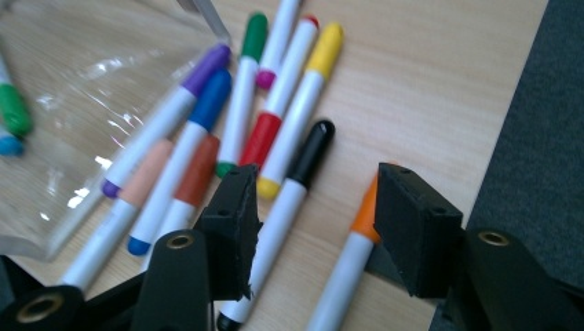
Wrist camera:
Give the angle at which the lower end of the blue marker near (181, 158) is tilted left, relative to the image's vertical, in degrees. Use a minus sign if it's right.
28
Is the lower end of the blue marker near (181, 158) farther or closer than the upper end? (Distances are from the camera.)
closer
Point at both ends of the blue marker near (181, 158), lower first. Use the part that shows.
(131, 253) and (227, 70)
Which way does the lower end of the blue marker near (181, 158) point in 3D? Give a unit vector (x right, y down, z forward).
x=-0.36, y=0.89, z=-0.29
